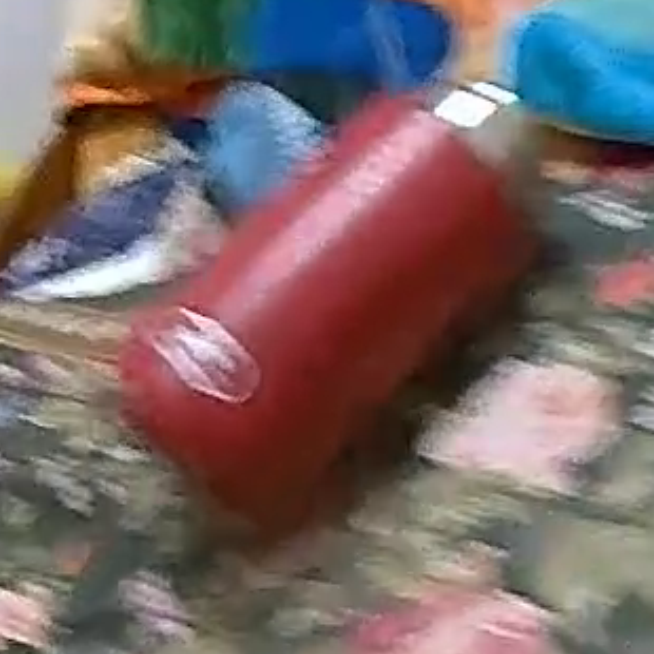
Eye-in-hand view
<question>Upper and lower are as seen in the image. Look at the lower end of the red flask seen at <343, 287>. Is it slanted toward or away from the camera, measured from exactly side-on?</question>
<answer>toward the camera</answer>
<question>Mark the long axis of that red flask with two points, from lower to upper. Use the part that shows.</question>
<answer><175, 474> and <526, 112></answer>
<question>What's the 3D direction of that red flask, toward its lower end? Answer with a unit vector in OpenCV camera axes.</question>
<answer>(-0.70, 0.67, -0.26)</answer>
